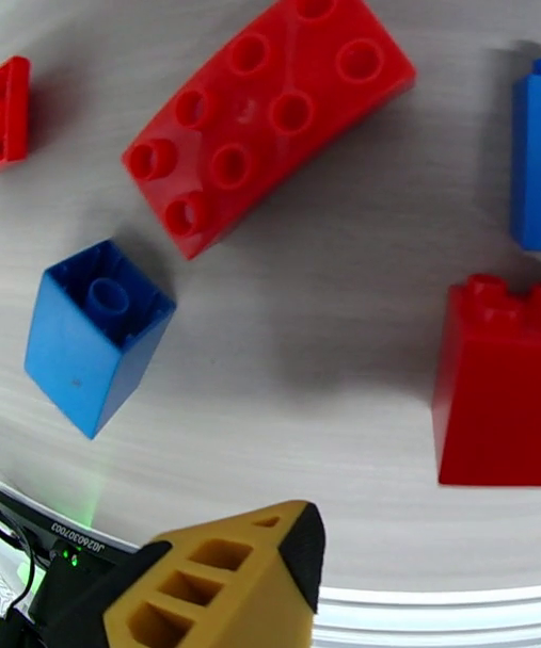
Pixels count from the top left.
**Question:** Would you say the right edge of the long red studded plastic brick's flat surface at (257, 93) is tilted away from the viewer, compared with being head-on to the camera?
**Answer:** no

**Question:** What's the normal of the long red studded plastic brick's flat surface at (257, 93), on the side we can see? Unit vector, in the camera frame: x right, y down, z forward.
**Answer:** [-0.26, 0.36, -0.90]

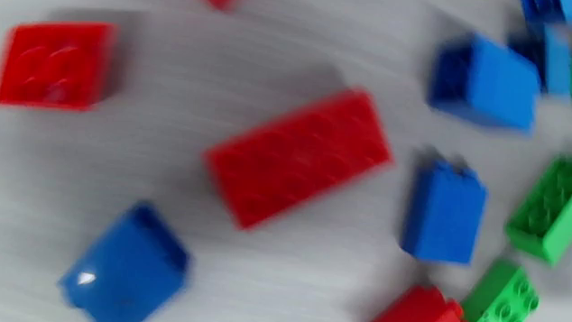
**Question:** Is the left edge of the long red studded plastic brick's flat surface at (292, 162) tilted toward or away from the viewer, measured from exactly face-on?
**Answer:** toward the viewer

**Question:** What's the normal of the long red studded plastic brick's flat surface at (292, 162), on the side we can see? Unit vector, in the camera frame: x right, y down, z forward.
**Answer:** [0.18, 0.01, -0.98]

